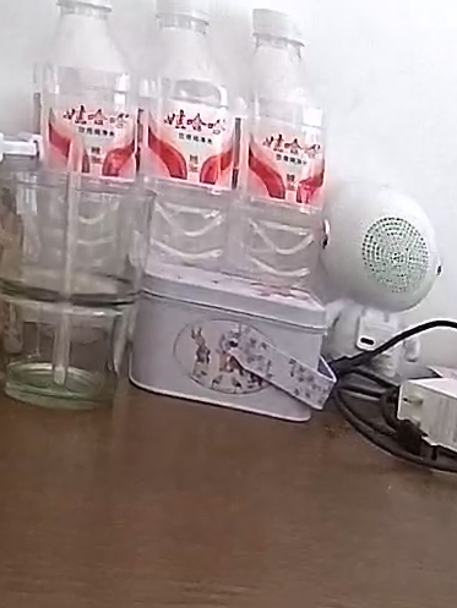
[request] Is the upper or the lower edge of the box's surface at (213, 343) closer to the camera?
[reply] The upper edge.
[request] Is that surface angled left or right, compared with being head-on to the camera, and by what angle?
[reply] Right by 5°.
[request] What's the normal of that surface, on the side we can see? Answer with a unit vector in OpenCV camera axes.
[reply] [0.11, 0.18, -0.98]
